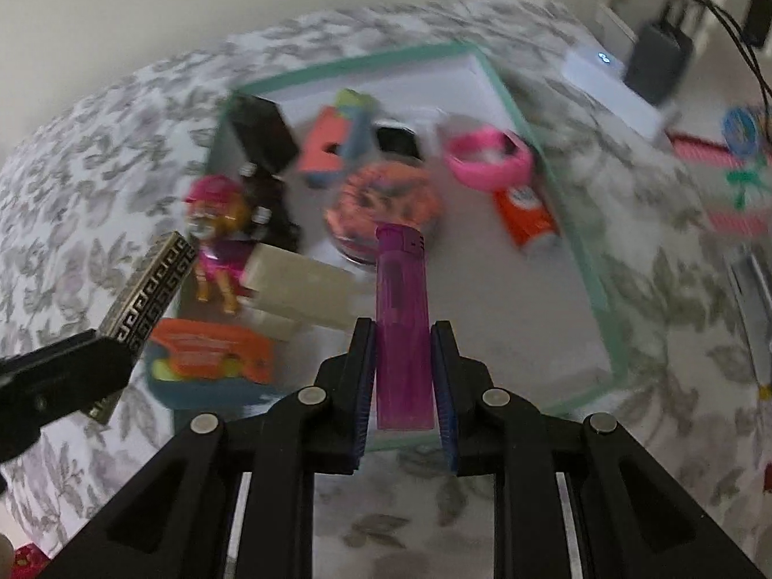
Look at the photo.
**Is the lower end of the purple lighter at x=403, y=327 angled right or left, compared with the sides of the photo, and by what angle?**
Right by 2 degrees.

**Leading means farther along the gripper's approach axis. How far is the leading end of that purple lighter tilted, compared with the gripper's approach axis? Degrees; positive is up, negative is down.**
42

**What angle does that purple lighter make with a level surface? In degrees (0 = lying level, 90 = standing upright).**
2 degrees.

